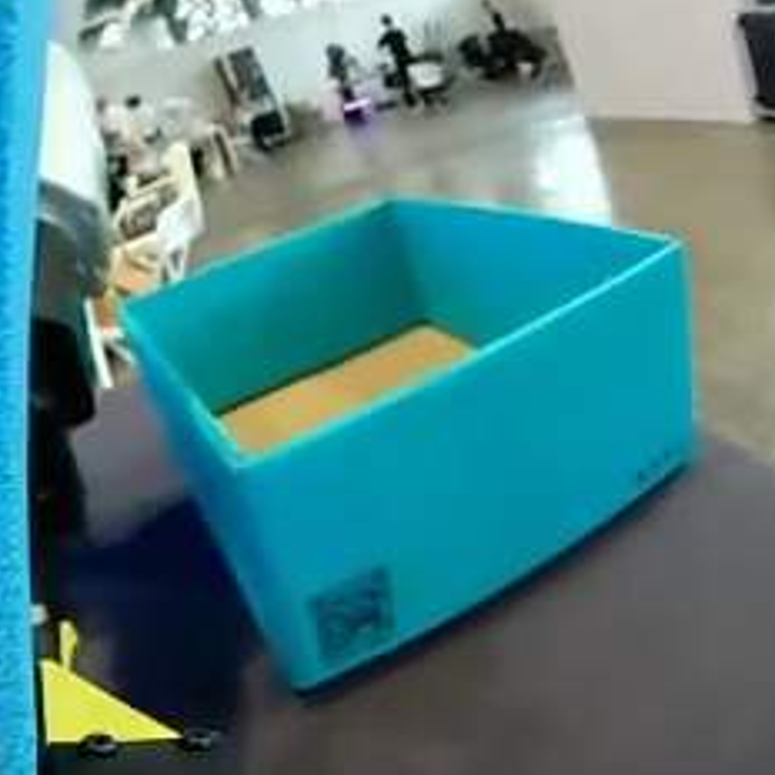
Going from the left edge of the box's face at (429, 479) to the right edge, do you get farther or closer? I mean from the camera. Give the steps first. Normal (right, down, forward): (0.49, 0.29, -0.82)
Result: farther
